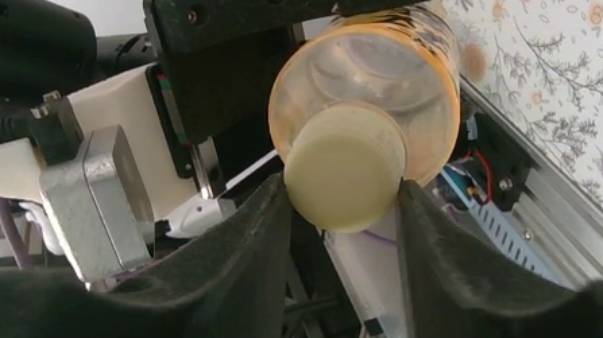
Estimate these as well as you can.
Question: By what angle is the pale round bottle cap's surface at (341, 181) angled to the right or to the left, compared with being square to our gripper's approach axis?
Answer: 0 degrees

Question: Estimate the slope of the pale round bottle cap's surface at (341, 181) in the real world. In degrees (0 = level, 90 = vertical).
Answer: 68 degrees

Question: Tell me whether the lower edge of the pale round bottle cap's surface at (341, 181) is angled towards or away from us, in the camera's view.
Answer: away

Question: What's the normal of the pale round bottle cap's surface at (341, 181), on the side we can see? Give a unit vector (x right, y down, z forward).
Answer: (-0.09, 0.30, -0.95)

